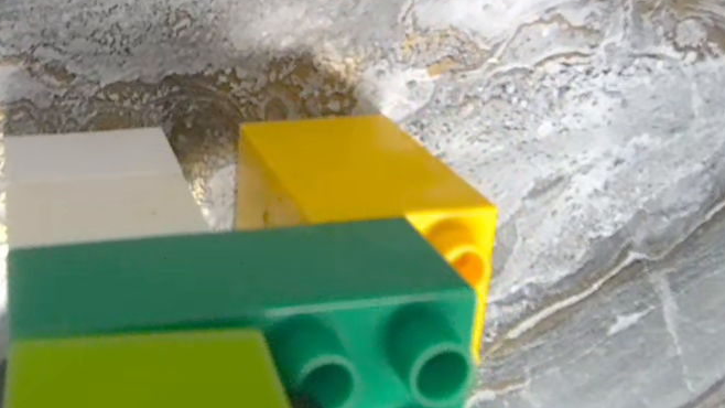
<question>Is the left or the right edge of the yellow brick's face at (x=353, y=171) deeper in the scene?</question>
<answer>right</answer>
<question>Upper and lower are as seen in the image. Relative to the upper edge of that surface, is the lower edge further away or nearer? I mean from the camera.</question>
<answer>nearer</answer>
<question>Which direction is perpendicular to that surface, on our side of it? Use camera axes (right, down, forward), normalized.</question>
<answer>[0.15, -0.87, -0.47]</answer>
